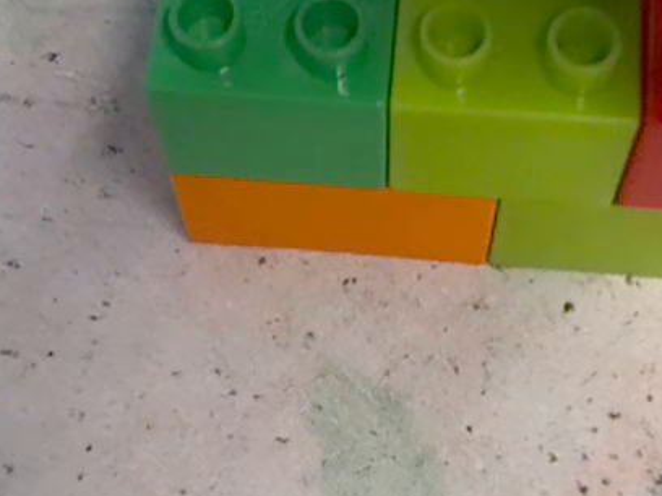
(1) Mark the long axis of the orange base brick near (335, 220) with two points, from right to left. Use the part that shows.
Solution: (496, 233) and (173, 208)
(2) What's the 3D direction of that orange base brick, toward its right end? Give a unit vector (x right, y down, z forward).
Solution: x=0.99, y=0.07, z=-0.10
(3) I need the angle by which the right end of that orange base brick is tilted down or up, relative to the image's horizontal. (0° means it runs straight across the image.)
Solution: down by 4 degrees
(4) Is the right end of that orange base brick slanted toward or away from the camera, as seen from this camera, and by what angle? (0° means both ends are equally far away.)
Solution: toward by 6 degrees
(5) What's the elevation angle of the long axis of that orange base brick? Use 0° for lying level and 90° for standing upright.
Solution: 0 degrees
